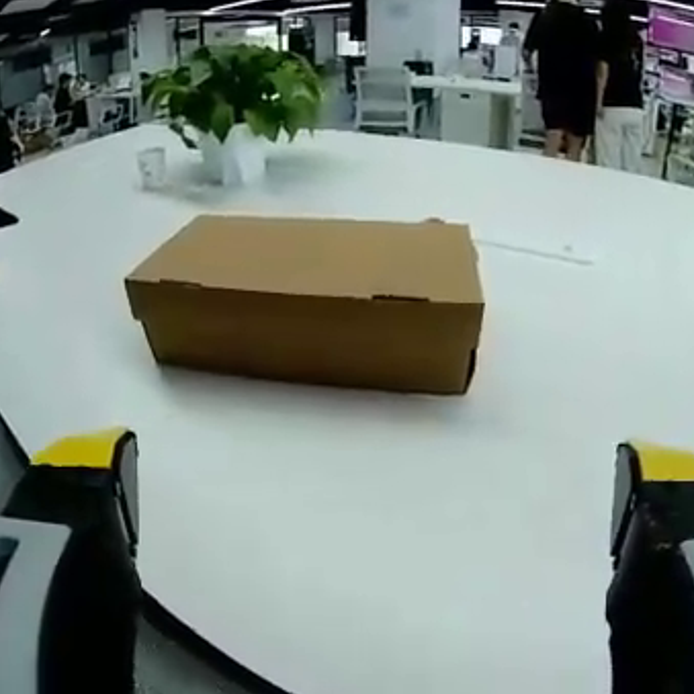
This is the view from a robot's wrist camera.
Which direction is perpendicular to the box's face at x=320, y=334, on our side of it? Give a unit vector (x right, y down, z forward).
[-0.16, 0.65, -0.74]

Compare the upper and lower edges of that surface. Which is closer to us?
The upper edge

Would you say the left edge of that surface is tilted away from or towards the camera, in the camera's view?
Away from the camera

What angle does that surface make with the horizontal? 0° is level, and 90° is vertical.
88 degrees

